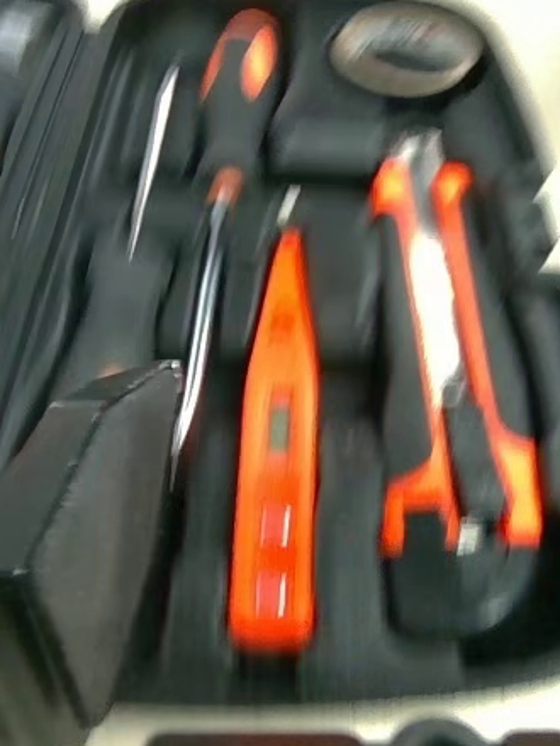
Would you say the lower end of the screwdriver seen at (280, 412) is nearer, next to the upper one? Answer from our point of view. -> yes
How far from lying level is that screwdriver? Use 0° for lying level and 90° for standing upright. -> 1°
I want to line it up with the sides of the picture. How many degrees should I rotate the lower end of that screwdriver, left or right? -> turn it 3° right
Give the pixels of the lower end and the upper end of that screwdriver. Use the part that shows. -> (268, 652) and (292, 186)
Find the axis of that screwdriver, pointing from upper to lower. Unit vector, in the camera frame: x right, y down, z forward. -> [-0.04, 0.83, -0.55]
